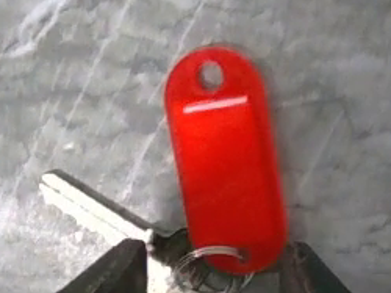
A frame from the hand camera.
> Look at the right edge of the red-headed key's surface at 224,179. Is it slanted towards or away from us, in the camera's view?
Towards.
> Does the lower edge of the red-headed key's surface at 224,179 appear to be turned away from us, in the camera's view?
Yes.
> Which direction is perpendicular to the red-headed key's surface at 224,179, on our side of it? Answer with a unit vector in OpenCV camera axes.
(-0.22, 0.22, -0.95)
